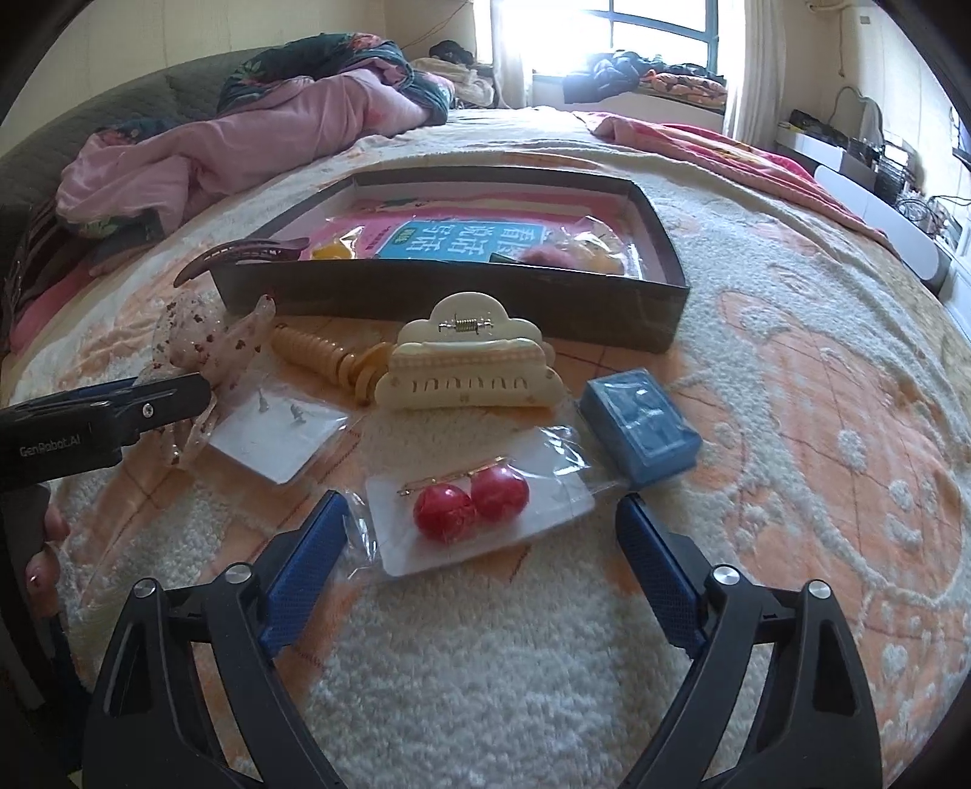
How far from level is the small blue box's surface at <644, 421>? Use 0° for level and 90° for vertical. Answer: 1 degree
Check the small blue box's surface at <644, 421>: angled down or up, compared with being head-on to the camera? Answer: Up
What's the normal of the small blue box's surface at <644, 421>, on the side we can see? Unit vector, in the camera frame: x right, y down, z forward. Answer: [-0.02, -0.69, -0.72]
